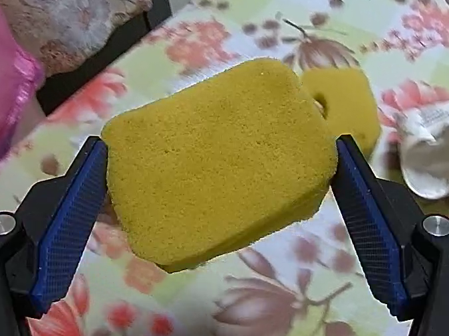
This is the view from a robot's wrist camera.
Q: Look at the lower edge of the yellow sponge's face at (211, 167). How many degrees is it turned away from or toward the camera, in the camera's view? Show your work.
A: Normal (right, down, forward): [-0.06, -0.28, -0.96]
Result: Toward the camera by 17°.
